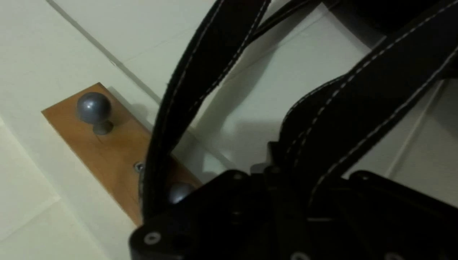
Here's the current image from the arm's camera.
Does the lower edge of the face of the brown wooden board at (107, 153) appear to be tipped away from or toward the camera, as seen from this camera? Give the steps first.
Normal (right, down, forward): [0.15, -0.55, -0.82]
Result: toward

